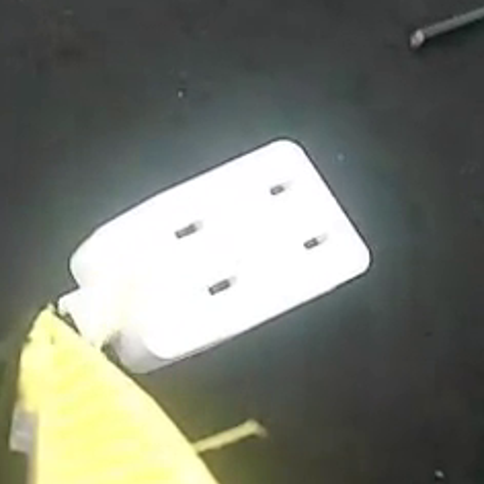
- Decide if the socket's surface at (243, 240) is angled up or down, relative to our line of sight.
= Up
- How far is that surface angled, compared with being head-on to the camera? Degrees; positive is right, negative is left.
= 22
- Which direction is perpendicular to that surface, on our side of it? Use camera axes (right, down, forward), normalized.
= x=0.35, y=-0.37, z=-0.86
